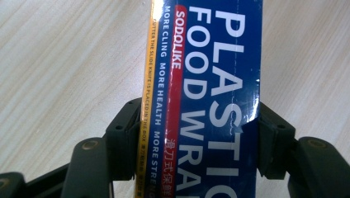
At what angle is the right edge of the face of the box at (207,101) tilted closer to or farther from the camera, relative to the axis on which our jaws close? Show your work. Normal (right, down, forward): (0.09, -0.02, -1.00)
Line between the fingertips: (1.00, 0.00, 0.00)
Result: 5° farther
